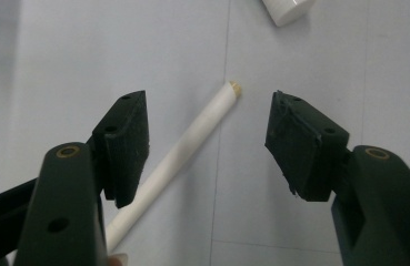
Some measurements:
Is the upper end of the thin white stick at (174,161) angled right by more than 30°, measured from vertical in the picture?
Yes

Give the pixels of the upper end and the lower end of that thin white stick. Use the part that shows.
(237,84) and (103,246)

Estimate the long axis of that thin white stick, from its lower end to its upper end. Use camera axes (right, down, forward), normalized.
[0.64, -0.77, 0.03]

